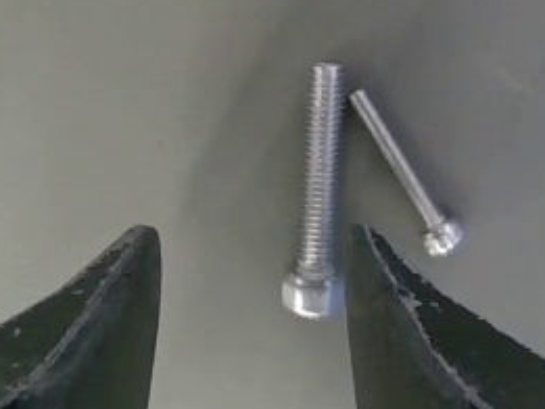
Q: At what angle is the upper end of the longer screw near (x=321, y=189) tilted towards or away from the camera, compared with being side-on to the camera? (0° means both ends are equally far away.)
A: Towards by 17°.
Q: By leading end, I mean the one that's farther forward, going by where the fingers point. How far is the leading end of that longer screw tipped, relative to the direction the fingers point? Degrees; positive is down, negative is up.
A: -53
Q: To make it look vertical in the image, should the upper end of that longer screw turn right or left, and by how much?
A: Turn it left by 4°.
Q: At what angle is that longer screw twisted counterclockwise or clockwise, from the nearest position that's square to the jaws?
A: Clockwise by 3°.
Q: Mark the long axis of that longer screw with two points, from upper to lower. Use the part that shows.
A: (x=329, y=63) and (x=312, y=318)
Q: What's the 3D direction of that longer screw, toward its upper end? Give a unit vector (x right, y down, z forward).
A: (0.05, -0.95, -0.31)
